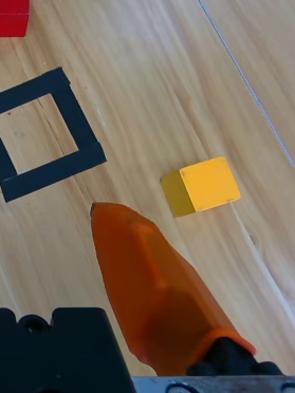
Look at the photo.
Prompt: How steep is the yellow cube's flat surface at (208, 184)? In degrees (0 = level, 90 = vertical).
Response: 3°

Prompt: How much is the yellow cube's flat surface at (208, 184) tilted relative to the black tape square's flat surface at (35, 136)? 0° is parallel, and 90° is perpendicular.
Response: 3°

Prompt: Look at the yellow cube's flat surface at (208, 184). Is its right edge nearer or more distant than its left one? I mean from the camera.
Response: More distant

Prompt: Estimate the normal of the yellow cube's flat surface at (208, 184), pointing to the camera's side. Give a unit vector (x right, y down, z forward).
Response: [0.34, -0.19, -0.92]

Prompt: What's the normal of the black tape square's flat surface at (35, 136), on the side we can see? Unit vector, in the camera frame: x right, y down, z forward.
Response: [0.37, -0.14, -0.92]

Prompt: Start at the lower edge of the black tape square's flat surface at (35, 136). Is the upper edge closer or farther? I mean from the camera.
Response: Farther

